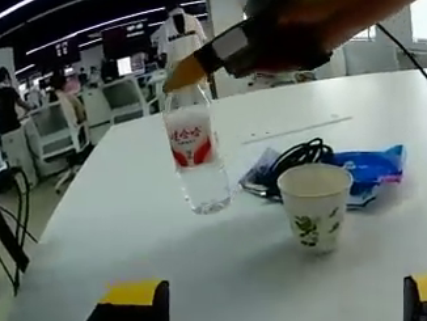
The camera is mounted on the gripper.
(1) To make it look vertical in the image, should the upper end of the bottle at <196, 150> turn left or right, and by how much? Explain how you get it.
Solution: Ends: upper <181, 88>; lower <214, 212>
Result: Turn it 15° right.
